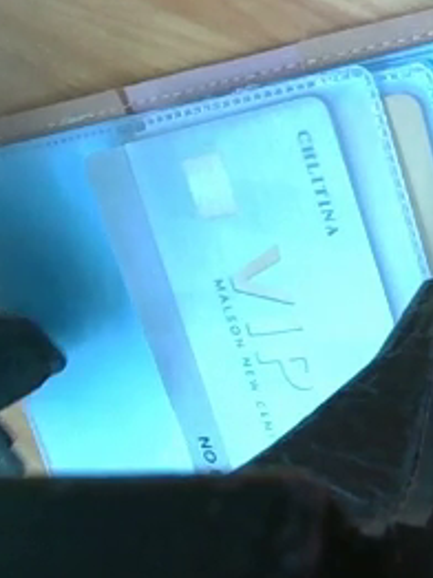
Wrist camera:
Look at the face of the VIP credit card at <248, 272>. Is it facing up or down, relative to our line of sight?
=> down
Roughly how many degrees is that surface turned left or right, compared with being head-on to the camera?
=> 44° left
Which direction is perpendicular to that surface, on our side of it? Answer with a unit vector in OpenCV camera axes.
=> (-0.67, 0.34, -0.66)
